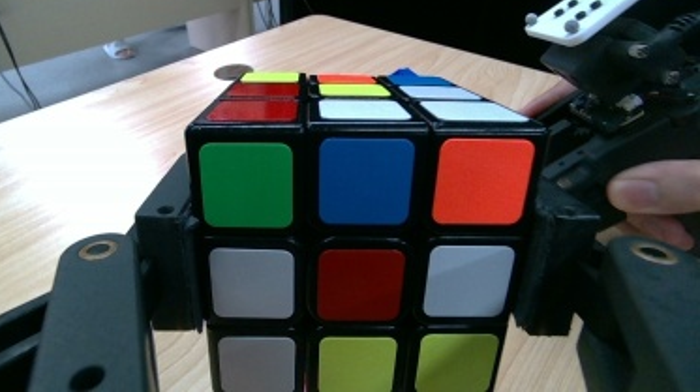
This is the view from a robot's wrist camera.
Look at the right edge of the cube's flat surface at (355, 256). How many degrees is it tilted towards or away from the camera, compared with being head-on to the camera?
6 deg away
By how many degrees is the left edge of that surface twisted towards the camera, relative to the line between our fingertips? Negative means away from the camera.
-1
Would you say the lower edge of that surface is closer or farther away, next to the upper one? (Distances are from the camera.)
farther away
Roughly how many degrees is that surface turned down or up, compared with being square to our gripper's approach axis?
1 deg up
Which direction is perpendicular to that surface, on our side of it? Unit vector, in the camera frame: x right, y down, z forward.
(0.09, 0.37, -0.93)
